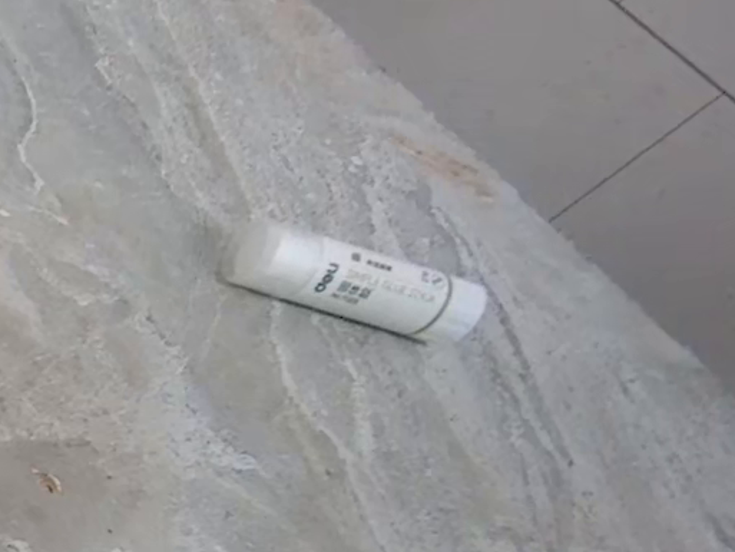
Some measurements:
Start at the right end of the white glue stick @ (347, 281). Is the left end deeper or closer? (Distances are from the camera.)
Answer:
closer
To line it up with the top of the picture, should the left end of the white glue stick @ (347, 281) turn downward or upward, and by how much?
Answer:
turn it 17 deg downward
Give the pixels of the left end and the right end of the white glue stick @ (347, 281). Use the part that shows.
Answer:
(231, 245) and (477, 322)
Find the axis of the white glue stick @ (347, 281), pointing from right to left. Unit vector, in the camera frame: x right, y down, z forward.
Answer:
x=-0.75, y=-0.35, z=-0.56
